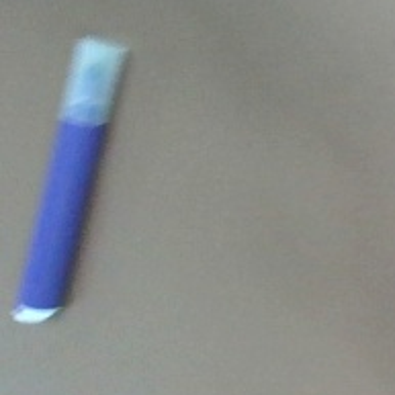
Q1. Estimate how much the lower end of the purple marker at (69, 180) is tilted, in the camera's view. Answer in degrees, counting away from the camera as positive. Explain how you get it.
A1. Ends: lower (34, 323); upper (103, 41)
Axis, upper to lower (right, down, forward): [-0.23, 0.93, 0.28]
Result: 17

